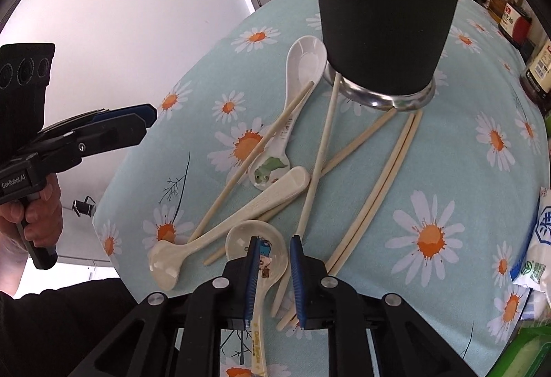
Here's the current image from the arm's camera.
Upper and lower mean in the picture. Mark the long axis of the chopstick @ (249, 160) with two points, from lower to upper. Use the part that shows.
(189, 243) and (313, 82)

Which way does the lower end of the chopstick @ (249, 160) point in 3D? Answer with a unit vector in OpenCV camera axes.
x=-0.60, y=0.80, z=-0.05

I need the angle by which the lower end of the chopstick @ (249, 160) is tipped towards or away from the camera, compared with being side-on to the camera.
towards by 6 degrees

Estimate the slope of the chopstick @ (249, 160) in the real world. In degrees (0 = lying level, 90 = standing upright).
2 degrees

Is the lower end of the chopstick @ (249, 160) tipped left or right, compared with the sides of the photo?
left

